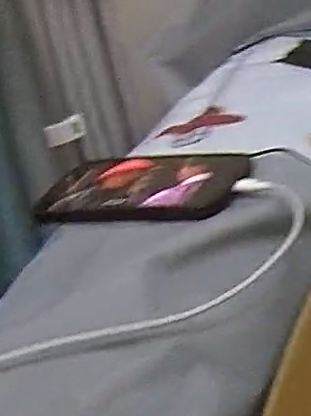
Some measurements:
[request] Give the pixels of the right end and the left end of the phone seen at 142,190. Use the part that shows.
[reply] 251,182 and 35,203
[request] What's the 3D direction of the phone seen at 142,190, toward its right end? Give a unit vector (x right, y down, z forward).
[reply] x=0.89, y=-0.02, z=-0.46
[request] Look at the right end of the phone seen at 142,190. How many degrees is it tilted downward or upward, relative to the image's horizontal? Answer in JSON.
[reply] {"direction": "up", "degrees": 6}
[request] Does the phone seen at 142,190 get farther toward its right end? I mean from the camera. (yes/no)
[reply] No
